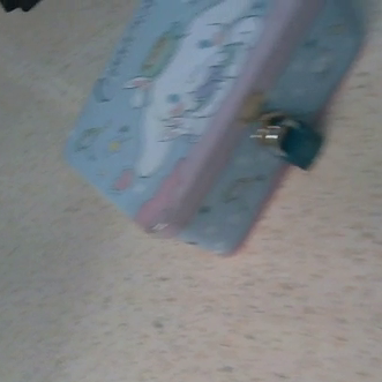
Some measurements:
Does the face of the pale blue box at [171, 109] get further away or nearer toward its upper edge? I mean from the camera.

Further away

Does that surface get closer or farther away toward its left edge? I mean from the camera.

Farther away

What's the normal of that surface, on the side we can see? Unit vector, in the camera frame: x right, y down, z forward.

(-0.63, -0.33, -0.70)

